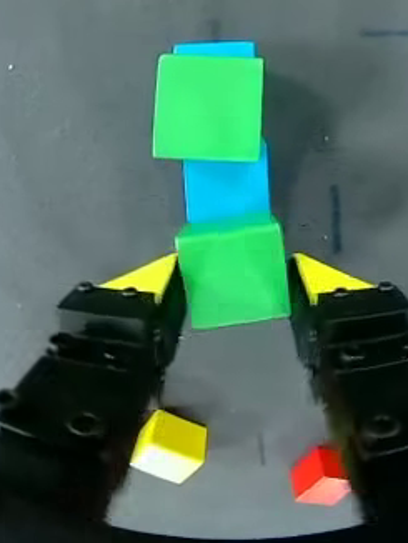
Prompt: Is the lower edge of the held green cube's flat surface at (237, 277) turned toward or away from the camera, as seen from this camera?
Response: away

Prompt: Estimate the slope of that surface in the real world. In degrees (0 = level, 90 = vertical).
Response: 4°

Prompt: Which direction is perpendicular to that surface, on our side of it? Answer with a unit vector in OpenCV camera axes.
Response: [-0.09, 0.26, -0.96]

